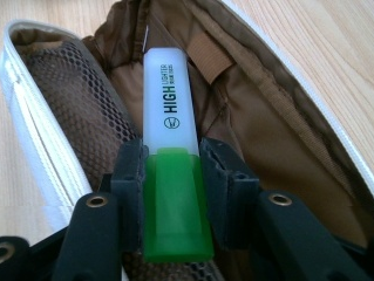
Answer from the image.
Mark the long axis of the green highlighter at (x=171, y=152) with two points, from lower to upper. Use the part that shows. (x=179, y=261) and (x=164, y=47)
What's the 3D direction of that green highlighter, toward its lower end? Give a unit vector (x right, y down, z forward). [0.09, 0.84, -0.53]
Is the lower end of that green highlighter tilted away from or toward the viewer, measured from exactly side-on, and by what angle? 36° toward.
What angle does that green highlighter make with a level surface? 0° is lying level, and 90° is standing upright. 12°.
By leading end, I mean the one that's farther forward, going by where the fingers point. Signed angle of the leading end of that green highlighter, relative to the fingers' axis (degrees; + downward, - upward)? -39
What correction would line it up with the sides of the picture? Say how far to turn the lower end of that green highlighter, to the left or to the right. Turn it 4° left.
